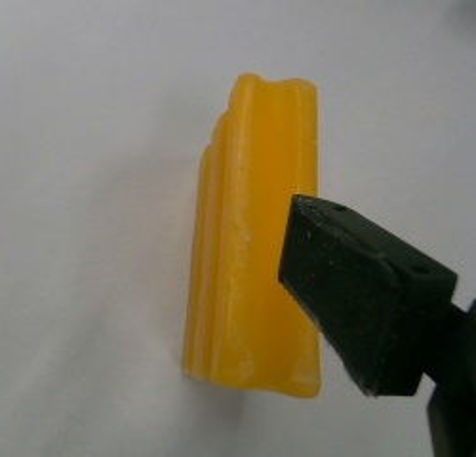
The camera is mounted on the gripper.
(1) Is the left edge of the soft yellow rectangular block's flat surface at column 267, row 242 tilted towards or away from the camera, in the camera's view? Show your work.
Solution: Normal (right, down, forward): (0.24, -0.32, -0.92)
Result: towards
